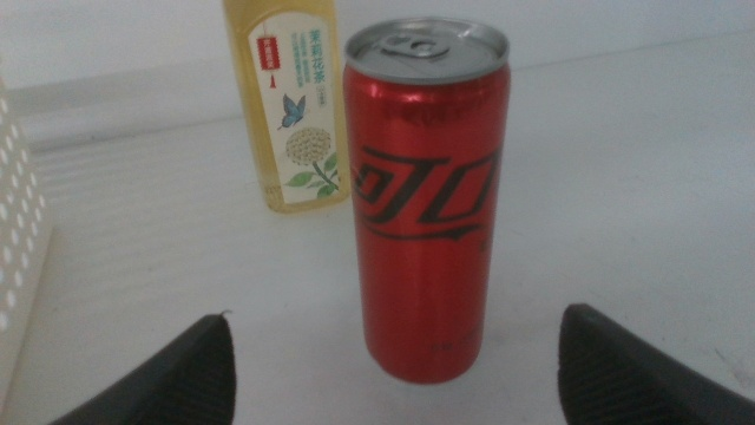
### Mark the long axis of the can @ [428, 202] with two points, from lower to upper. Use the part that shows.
[415, 383] and [441, 18]

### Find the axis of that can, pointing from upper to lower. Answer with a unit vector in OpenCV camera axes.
[0.00, 0.80, 0.59]

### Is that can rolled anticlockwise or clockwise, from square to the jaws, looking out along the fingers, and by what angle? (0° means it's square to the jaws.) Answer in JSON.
{"direction": "clockwise", "degrees": 2}

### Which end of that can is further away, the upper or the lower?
The lower end.

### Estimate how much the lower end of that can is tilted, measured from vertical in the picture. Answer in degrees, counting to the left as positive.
4

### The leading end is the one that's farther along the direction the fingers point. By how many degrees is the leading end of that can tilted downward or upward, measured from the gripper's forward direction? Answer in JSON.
{"direction": "down", "degrees": 74}

